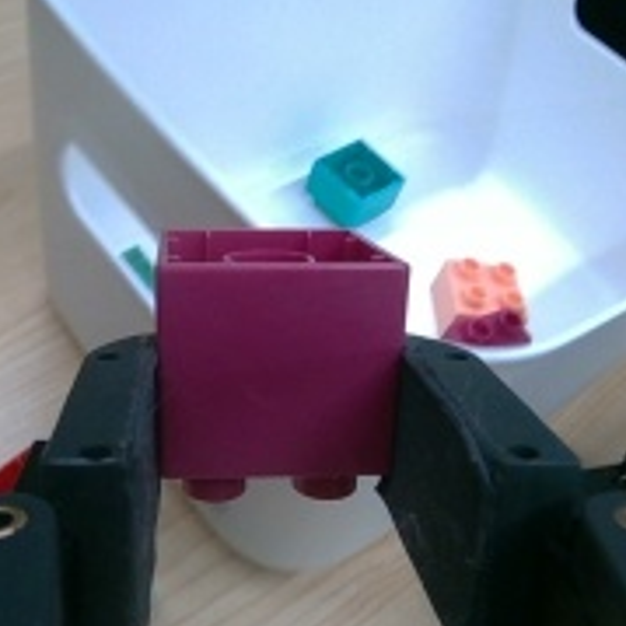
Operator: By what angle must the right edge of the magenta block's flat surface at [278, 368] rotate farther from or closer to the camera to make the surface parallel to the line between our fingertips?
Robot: 0 deg
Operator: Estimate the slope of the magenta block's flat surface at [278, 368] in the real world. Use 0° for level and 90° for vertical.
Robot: 50 deg
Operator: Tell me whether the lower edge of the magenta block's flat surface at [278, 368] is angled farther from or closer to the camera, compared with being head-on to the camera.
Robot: farther
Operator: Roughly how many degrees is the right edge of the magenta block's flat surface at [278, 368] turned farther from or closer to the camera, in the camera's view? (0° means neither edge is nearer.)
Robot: farther by 6 deg
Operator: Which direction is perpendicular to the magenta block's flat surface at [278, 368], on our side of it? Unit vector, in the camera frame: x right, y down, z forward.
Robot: x=0.14, y=0.21, z=-0.97
